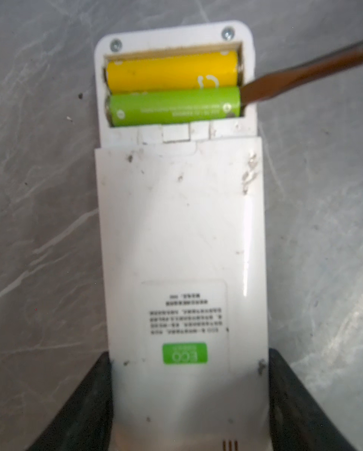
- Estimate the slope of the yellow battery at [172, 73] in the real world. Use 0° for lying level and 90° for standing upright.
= 8°
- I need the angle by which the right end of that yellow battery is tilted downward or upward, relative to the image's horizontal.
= 6° upward
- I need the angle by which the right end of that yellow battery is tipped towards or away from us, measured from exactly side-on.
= 7° towards us
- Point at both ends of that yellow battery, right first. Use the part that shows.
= [238, 67] and [106, 80]
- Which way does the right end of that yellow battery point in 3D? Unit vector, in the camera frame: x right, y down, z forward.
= [0.99, -0.05, -0.12]
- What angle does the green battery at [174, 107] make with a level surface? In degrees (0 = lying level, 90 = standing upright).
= 8°
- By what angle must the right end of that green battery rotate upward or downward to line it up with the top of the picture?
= turn it 5° downward
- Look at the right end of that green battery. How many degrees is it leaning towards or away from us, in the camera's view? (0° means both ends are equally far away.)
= 6° towards us
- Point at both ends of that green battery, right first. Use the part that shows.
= [239, 101] and [108, 113]
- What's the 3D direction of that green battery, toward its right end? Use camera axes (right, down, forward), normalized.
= [0.99, -0.05, -0.11]
